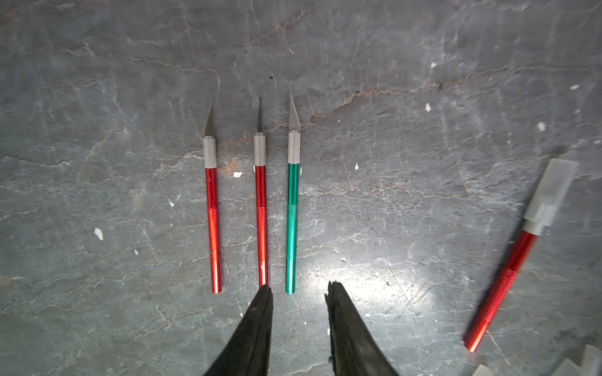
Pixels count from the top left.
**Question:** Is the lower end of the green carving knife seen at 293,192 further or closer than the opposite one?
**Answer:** Further

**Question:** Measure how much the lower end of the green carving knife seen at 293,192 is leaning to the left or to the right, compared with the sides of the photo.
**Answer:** Left by 1 degree

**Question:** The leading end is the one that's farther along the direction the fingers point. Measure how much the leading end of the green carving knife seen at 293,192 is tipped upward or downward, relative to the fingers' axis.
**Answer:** Up by 73 degrees

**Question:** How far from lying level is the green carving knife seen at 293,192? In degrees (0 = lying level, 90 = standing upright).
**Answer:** 1 degree

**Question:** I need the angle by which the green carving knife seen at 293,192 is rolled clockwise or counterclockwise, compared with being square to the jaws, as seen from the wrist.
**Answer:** CW by 2 degrees

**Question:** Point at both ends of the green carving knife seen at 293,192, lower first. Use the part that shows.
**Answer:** 290,294 and 295,94

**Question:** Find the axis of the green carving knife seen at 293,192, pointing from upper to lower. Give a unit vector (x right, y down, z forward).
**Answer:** x=-0.03, y=0.98, z=0.21

